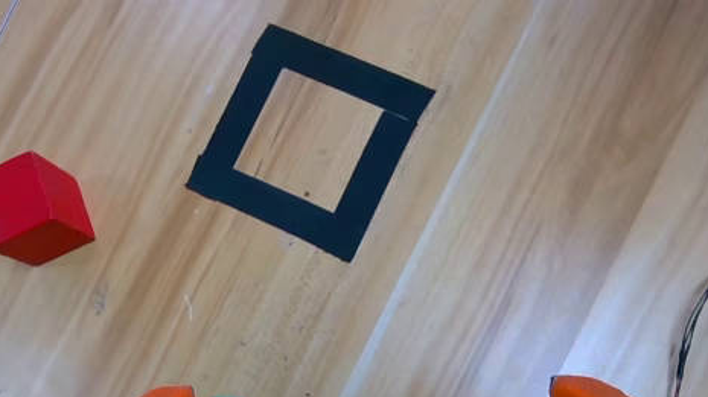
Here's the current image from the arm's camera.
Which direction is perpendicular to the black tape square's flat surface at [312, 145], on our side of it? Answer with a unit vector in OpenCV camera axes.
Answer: (-0.13, -0.34, -0.93)
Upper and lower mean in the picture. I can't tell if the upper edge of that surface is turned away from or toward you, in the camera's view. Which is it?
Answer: away
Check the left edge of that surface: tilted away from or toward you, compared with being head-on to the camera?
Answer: away
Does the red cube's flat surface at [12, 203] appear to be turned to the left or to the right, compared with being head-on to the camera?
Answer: left
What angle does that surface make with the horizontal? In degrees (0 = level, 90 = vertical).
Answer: 0°
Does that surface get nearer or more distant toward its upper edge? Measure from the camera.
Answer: more distant
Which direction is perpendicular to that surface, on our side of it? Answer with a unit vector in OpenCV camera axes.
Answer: (-0.13, -0.33, -0.93)
